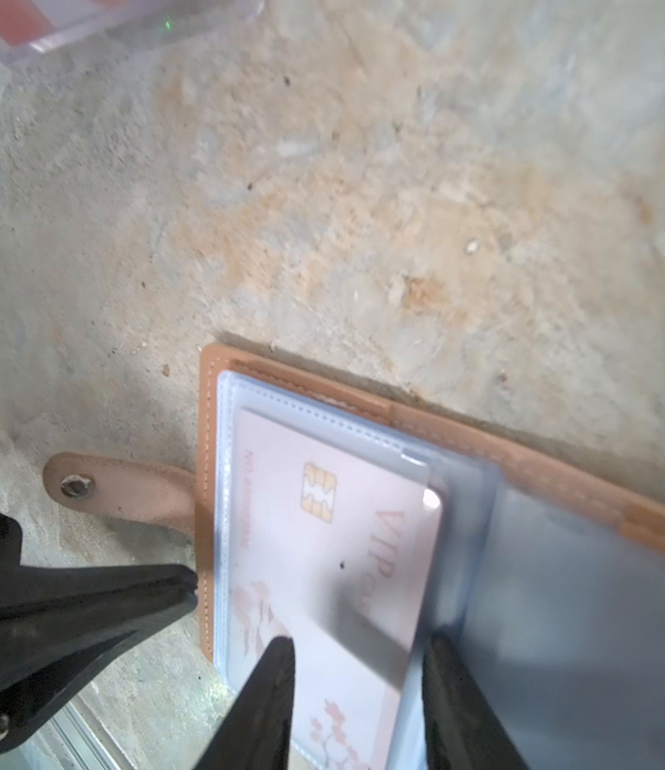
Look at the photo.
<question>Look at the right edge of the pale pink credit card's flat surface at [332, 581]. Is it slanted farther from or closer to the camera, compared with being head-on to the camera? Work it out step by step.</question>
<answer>Normal (right, down, forward): x=-0.61, y=0.14, z=-0.78
Result: Closer to the camera</answer>
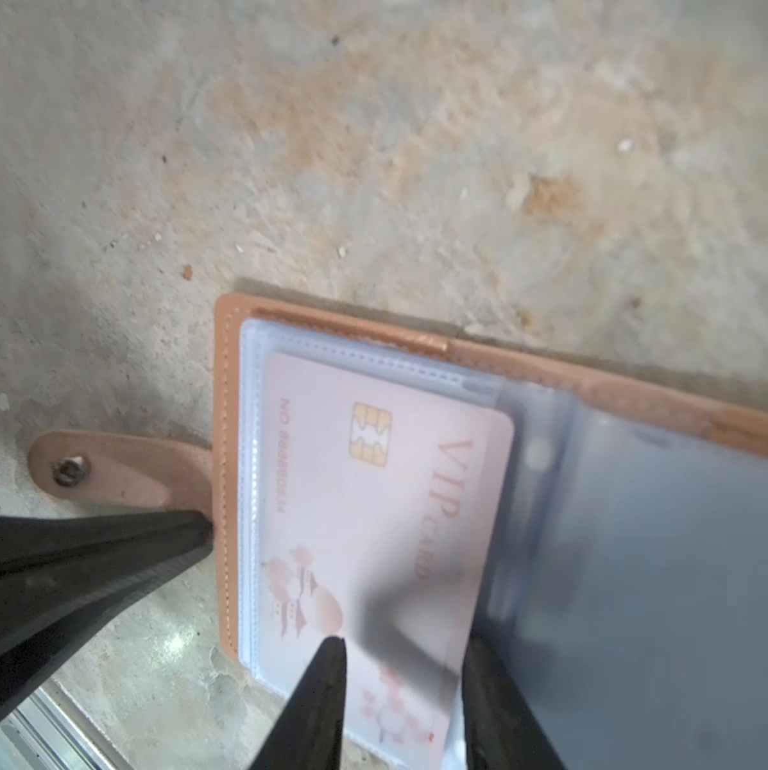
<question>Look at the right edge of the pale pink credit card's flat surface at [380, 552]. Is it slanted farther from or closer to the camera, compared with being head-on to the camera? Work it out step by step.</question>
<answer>Normal (right, down, forward): x=-0.47, y=0.17, z=-0.87
Result: Closer to the camera</answer>
